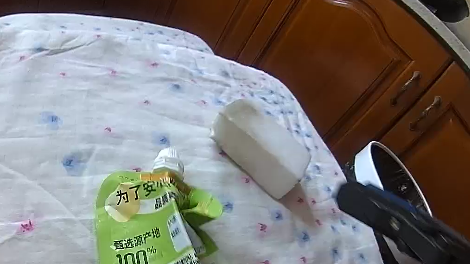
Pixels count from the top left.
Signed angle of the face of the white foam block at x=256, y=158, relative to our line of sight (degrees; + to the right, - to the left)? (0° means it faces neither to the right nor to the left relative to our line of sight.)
-21
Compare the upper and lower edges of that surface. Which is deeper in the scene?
Lower
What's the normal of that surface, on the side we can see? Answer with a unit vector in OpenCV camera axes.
[-0.39, 0.32, -0.86]
